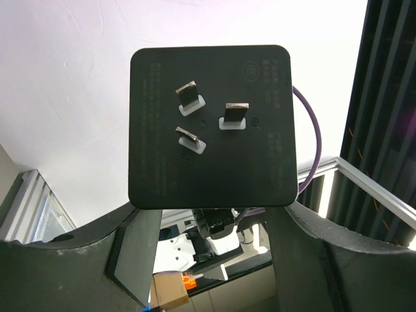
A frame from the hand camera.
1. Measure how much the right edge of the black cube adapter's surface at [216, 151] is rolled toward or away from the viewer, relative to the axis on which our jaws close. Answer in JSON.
{"direction": "away", "degrees": 2}
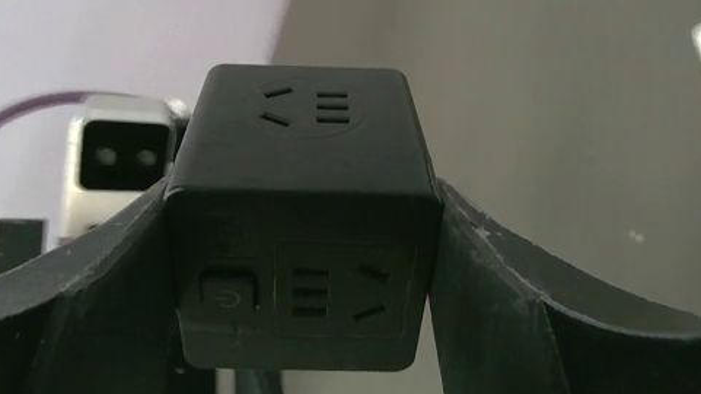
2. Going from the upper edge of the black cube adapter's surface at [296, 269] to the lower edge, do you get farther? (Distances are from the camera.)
Yes.
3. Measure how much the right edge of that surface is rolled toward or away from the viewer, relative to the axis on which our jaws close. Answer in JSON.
{"direction": "none", "degrees": 0}
